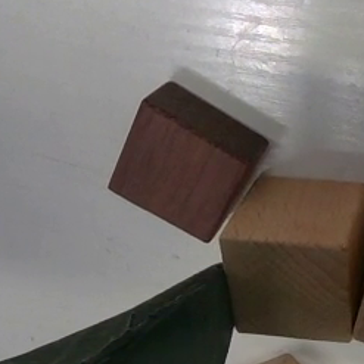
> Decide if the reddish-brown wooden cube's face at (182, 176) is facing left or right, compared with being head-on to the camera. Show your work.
Normal (right, down, forward): x=-0.40, y=0.47, z=-0.79
Result: left
